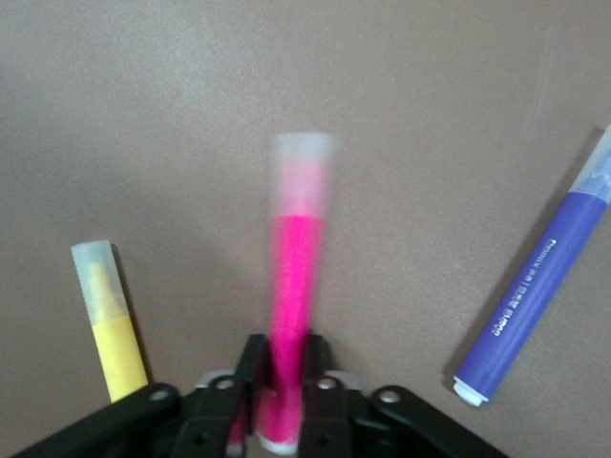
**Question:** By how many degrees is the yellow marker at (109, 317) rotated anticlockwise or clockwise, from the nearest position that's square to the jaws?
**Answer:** anticlockwise by 18 deg

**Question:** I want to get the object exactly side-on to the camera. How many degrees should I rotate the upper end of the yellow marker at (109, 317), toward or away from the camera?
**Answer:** turn it toward the camera by 4 deg

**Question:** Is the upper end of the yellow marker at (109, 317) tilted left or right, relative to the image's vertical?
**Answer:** left

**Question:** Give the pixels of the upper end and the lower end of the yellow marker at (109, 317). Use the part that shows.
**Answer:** (89, 242) and (130, 394)

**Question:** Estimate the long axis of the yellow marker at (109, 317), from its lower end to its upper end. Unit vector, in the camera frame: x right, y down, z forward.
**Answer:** [-0.32, -0.94, 0.13]

